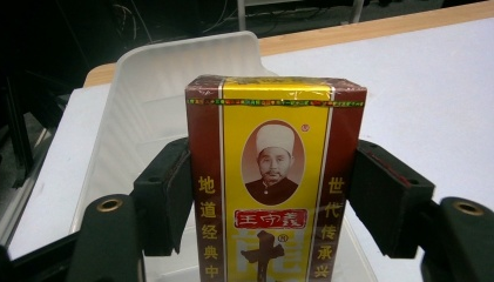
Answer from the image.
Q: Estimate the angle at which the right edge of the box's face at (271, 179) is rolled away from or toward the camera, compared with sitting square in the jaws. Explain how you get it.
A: Normal (right, down, forward): x=0.02, y=0.30, z=-0.95
Line between the fingertips: x=1.00, y=0.01, z=0.01
Result: 1° away.
